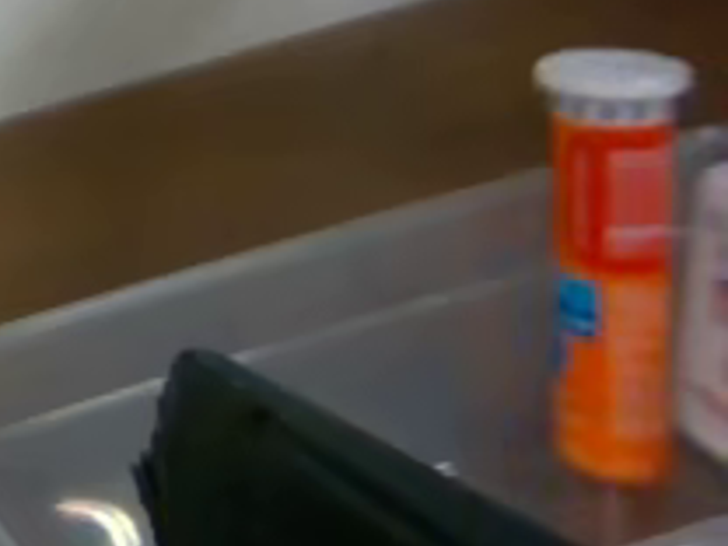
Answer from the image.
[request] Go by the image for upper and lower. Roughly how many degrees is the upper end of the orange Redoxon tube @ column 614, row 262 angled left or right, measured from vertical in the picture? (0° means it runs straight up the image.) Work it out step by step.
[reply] Ends: upper column 618, row 51; lower column 611, row 482
Result: right by 1°
